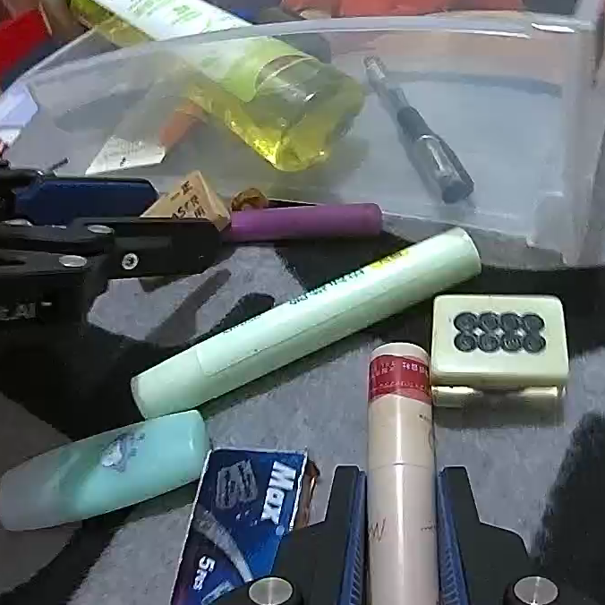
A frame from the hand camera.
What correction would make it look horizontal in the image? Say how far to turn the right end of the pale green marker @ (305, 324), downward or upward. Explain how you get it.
Ends: right (476, 248); left (137, 405)
Result: Turn it downward by 25 degrees.

